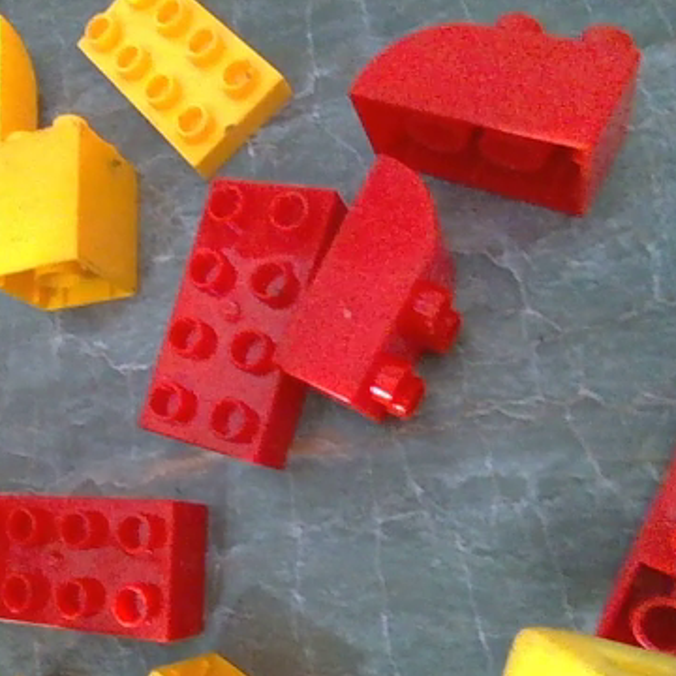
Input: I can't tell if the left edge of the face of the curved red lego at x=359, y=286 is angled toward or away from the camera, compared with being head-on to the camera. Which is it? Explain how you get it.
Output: Normal (right, down, forward): x=-0.24, y=-0.24, z=-0.94
Result: away from the camera
